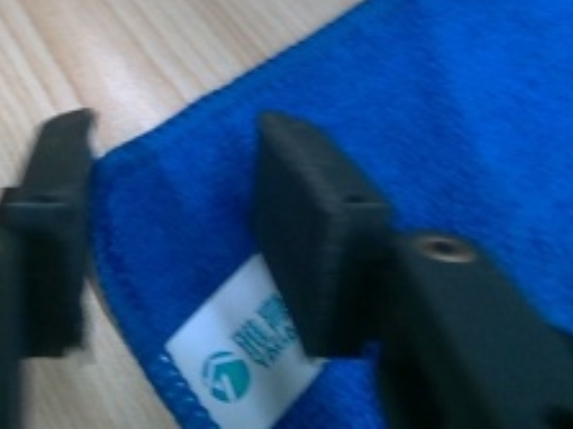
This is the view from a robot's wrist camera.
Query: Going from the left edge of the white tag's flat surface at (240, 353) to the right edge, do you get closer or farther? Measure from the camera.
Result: farther
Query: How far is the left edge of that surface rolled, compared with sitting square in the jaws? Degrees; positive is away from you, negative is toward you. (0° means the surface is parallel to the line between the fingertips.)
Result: -1
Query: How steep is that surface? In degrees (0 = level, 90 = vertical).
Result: 2 deg
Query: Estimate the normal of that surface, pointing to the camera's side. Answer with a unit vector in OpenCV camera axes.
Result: x=0.28, y=-0.25, z=-0.93
